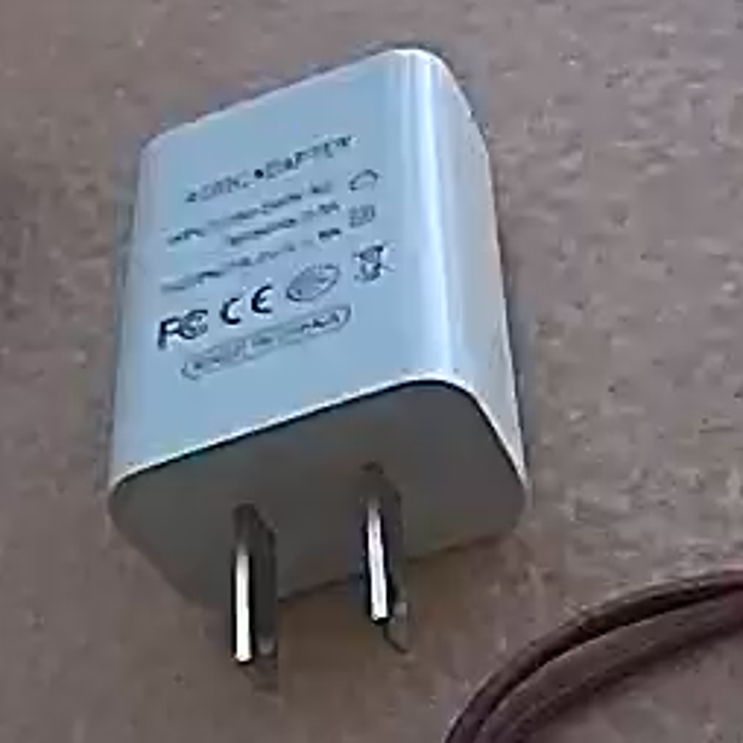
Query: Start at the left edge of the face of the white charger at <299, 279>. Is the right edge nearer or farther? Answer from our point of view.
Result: nearer
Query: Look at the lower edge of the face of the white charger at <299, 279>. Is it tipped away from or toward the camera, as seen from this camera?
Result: toward
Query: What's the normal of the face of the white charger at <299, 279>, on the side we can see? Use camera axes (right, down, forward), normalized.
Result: [-0.38, -0.61, -0.70]
